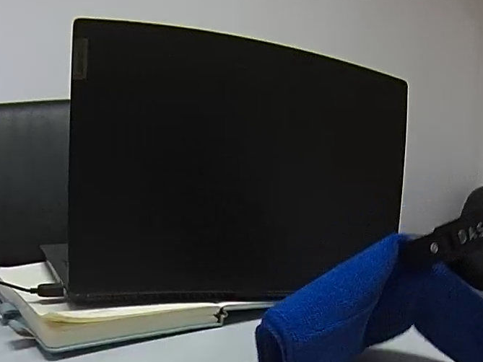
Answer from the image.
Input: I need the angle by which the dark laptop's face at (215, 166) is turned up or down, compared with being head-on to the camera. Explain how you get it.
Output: Normal (right, down, forward): (0.45, 0.05, -0.89)
Result: Down by 1°.
